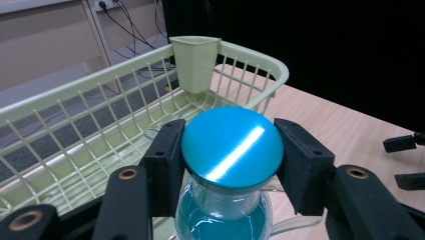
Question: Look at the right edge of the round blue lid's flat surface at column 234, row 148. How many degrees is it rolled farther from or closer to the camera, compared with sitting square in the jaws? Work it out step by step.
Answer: Normal (right, down, forward): [0.04, -0.69, -0.72]
Line between the fingertips: [1.00, 0.00, 0.00]
Result: 2 degrees farther

